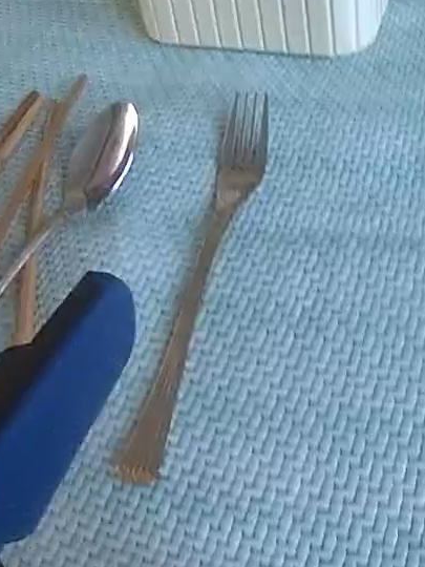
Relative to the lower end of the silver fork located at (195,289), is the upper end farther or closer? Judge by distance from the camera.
Farther.
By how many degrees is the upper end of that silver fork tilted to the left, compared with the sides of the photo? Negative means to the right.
-18
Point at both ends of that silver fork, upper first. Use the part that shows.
(264,94) and (136,484)
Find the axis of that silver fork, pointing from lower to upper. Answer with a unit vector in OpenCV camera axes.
x=0.27, y=-0.81, z=0.53
